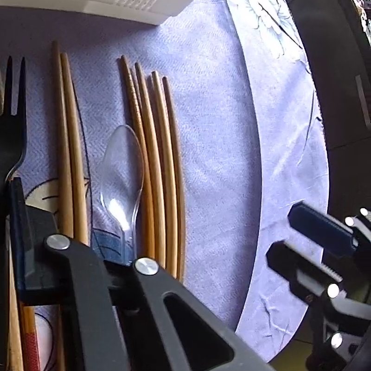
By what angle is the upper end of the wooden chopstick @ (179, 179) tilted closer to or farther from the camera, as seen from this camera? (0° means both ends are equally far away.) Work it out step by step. Ends: upper (164, 77); lower (179, 282)
Axis, lower to upper (right, down, forward): [-0.11, -0.99, -0.05]
Result: 2° closer to the camera.
